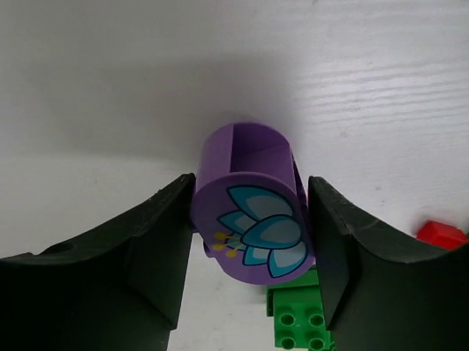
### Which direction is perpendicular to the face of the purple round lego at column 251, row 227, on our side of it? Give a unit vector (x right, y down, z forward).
x=-0.11, y=0.61, z=-0.78

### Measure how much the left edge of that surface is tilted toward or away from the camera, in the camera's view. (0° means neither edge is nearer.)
6° away

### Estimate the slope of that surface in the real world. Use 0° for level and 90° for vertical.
7°

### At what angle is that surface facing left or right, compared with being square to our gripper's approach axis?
2° left

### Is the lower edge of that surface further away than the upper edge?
Yes

